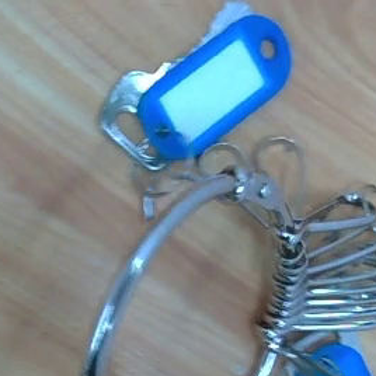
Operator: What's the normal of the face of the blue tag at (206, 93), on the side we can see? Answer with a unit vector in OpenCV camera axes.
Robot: [0.13, -0.05, -0.99]
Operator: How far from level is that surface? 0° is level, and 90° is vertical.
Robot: 14°
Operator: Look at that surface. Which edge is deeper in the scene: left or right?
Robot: right
